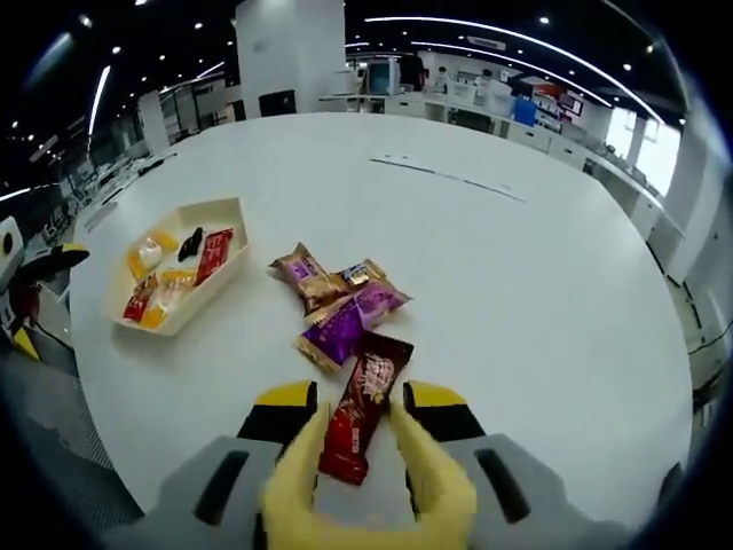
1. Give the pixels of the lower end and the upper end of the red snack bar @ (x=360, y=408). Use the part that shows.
(x=330, y=476) and (x=387, y=337)
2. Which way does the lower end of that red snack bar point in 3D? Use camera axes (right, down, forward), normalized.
[-0.34, 0.69, -0.64]
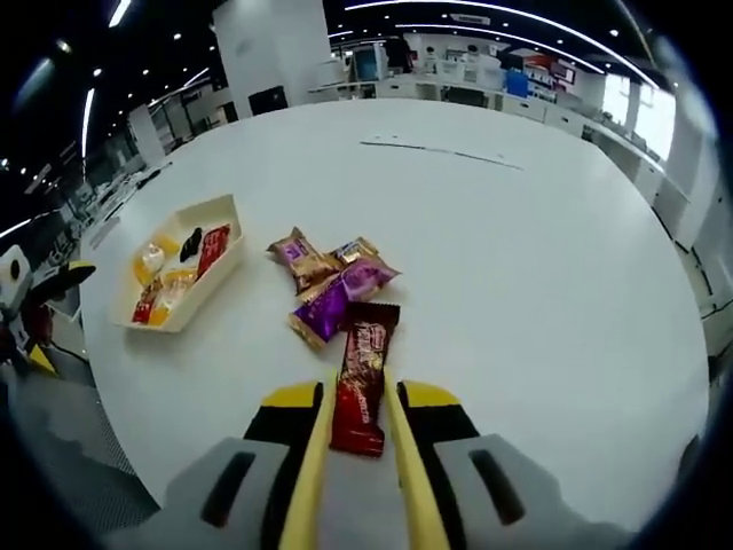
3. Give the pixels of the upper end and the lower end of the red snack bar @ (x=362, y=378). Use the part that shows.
(x=372, y=302) and (x=352, y=454)
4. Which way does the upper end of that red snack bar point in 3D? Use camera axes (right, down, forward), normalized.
[0.11, -0.79, 0.60]
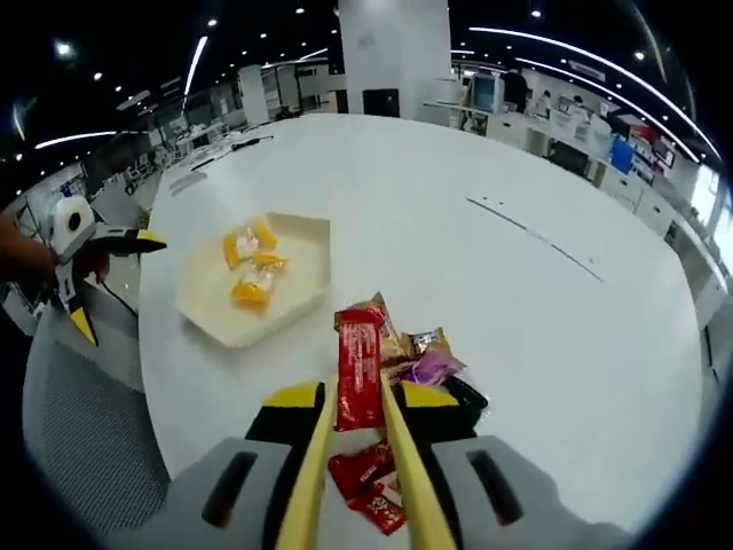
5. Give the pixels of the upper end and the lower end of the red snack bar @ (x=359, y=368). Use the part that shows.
(x=358, y=305) and (x=360, y=431)
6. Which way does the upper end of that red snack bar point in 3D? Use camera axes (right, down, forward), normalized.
[-0.03, -0.62, 0.78]
